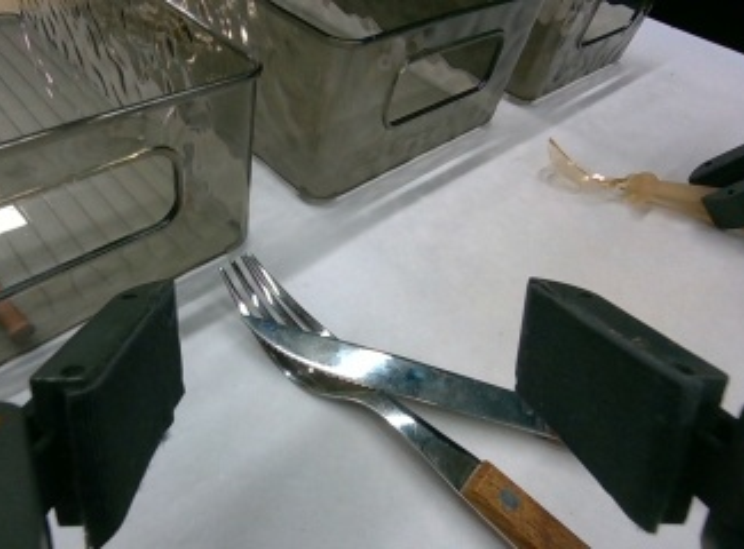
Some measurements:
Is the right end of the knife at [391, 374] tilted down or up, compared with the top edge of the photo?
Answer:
Down.
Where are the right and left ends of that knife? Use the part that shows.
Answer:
[560, 426] and [243, 327]
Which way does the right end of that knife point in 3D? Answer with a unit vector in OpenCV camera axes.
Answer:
(0.96, 0.28, 0.00)
